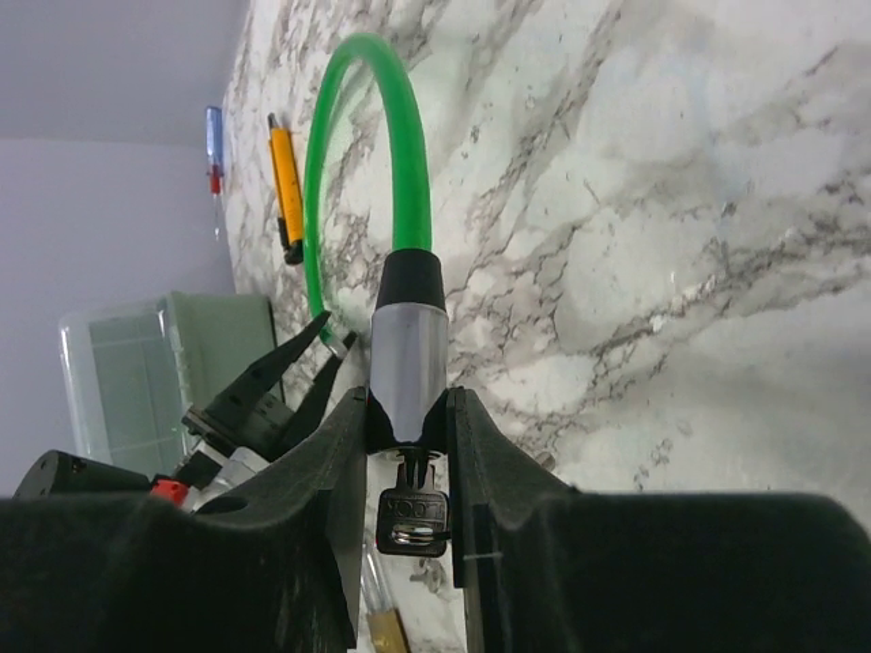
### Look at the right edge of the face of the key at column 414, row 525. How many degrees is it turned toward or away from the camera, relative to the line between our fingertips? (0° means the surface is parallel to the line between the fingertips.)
13 degrees away from the camera.

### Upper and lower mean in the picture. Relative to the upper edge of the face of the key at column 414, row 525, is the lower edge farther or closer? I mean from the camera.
Closer.

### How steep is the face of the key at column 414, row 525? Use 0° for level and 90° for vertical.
80 degrees.

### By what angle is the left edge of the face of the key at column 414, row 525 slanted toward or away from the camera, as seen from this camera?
10 degrees toward the camera.

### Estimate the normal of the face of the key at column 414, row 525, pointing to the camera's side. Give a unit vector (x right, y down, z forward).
(0.21, -0.54, -0.81)

